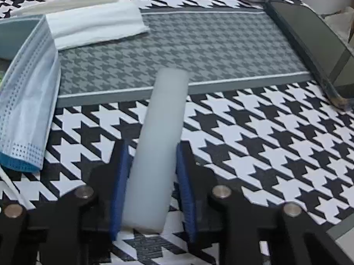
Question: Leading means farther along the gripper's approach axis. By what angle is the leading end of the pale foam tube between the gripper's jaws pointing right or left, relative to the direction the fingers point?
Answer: Right by 13°

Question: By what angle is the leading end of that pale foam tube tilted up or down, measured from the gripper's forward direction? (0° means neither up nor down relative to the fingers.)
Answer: Up by 33°

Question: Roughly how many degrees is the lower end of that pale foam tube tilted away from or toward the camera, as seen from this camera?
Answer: Toward by 30°

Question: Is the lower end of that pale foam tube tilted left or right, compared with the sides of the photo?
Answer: Left

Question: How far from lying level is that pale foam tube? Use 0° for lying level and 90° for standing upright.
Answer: 1°

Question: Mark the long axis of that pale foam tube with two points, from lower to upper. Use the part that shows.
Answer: <139, 231> and <173, 68>

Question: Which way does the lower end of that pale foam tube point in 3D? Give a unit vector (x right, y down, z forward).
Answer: (-0.13, 0.84, -0.53)

